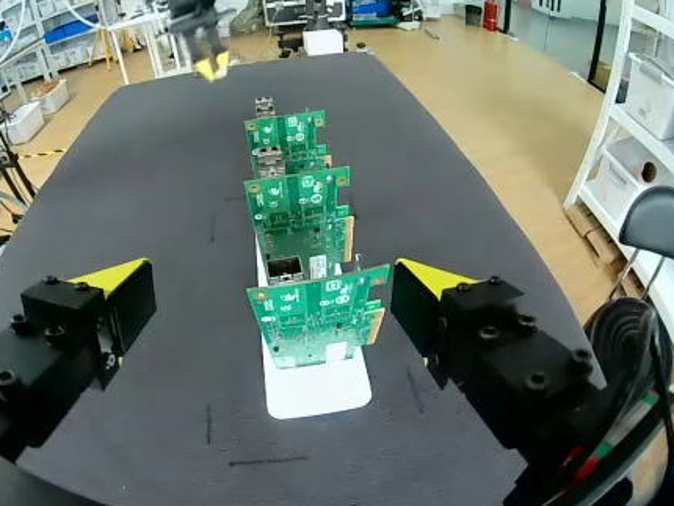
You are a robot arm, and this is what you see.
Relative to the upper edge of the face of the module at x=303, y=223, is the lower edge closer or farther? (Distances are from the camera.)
Farther
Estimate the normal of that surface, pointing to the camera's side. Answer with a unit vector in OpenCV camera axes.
(0.22, 0.76, -0.61)
